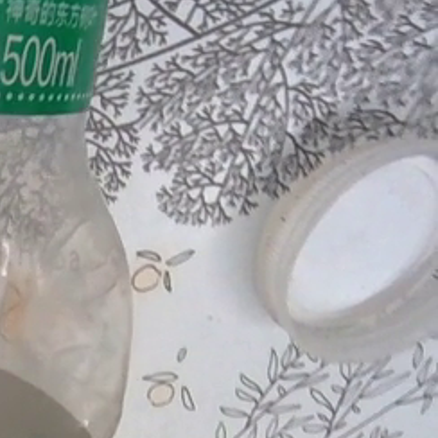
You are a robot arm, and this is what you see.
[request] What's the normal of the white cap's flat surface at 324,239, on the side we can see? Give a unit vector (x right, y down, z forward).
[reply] [0.43, 0.34, -0.84]
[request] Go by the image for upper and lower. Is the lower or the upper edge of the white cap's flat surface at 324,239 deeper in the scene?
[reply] lower
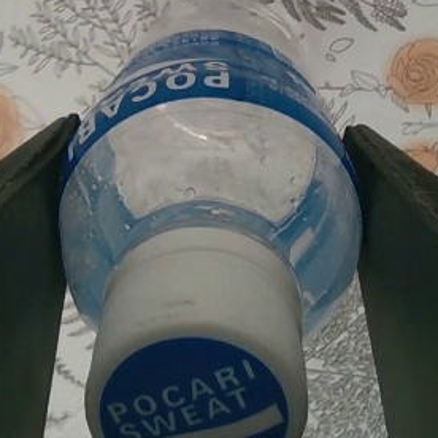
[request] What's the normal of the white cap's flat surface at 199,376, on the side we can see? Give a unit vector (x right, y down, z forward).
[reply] [-0.02, 0.50, -0.87]
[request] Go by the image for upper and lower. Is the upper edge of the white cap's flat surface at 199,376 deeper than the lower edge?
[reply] no
